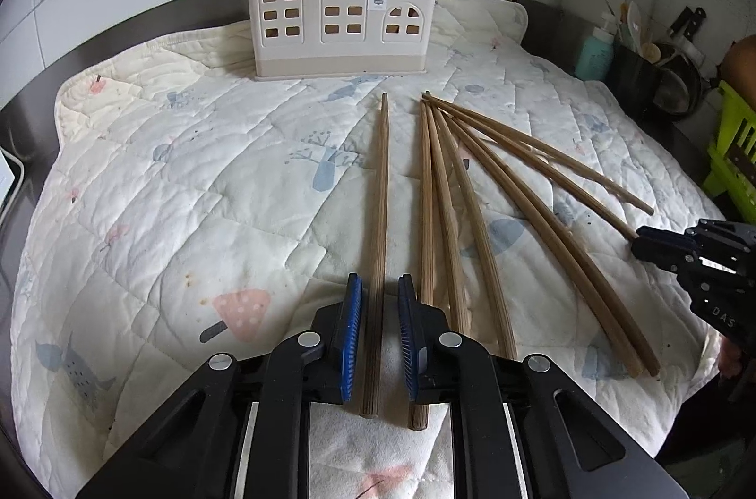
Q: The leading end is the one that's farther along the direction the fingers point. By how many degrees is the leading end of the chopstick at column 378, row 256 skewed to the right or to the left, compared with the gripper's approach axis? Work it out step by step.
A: Ends: upper column 386, row 93; lower column 369, row 418
Axis, lower to upper (right, down, forward): (0.04, -0.83, 0.56)
Fingers: (0.00, -0.39, 0.92)
Result: 3° right.
